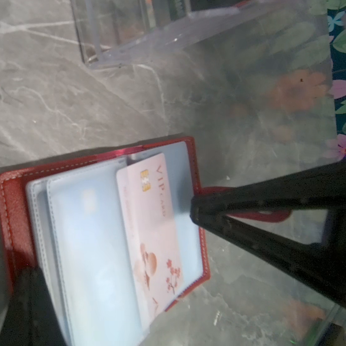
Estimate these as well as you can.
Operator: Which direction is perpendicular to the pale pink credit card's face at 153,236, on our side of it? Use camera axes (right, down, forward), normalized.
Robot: x=0.88, y=0.00, z=-0.47
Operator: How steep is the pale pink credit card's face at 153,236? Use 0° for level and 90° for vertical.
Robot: 2°
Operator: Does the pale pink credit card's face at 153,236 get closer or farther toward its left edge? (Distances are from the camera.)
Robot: closer
